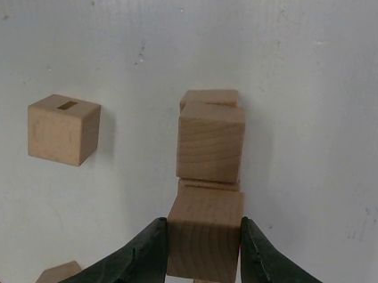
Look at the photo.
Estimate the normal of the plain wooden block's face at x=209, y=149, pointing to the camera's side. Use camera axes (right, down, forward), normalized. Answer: (-0.14, 0.31, -0.94)
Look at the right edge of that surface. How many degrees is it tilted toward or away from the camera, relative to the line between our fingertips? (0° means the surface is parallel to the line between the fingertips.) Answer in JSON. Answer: {"direction": "toward", "degrees": 3}
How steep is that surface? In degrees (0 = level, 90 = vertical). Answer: 3 degrees
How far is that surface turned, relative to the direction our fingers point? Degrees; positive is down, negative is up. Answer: -26
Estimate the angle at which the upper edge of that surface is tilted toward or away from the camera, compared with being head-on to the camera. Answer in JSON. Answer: {"direction": "toward", "degrees": 19}
